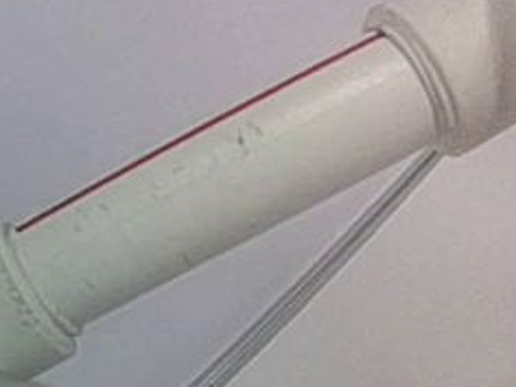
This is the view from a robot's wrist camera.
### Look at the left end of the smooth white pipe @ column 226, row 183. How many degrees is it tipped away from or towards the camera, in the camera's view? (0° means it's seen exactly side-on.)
towards by 7 deg

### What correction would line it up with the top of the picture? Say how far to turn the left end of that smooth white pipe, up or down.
turn it up by 30 deg

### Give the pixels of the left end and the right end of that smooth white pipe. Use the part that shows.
column 38, row 293 and column 416, row 74

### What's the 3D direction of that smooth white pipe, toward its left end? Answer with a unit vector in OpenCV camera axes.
[-0.86, 0.50, -0.14]

